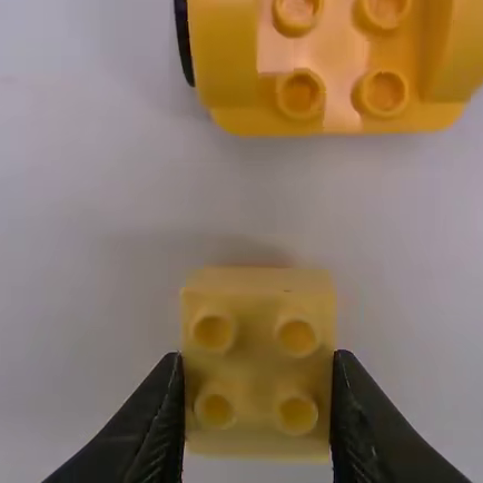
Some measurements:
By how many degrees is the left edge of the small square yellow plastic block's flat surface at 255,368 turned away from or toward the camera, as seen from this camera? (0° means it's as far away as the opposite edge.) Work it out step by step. Normal (right, down, forward): (-0.12, 0.08, -0.99)
Result: 6 degrees away from the camera
